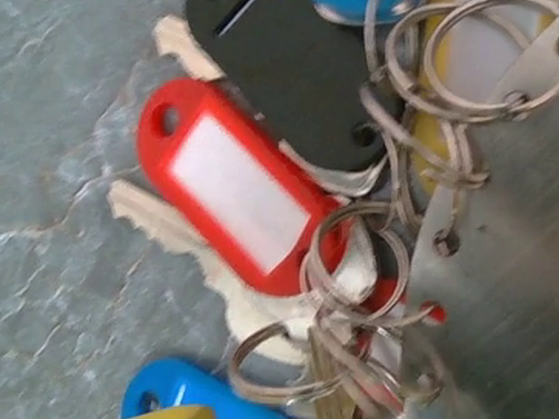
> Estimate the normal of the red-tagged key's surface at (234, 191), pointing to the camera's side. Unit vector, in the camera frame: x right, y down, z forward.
[-0.52, 0.03, -0.85]
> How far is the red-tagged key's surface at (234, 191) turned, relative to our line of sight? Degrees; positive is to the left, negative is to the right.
35
